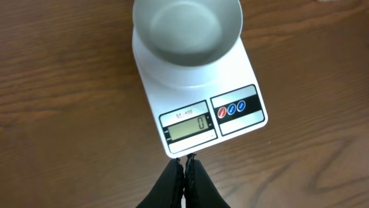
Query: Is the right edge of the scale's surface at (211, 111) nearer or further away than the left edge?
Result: further away
